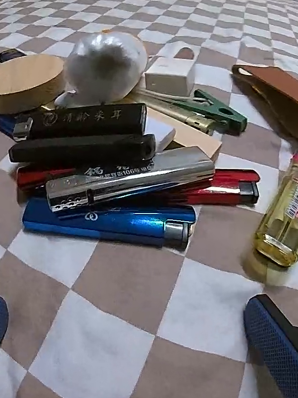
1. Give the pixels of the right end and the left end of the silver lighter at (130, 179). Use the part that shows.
(213, 160) and (47, 201)
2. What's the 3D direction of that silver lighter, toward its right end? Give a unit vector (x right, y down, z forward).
(0.93, -0.25, 0.27)
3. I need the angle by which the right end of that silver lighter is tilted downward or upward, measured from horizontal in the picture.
14 deg up.
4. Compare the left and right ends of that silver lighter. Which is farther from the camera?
Right.
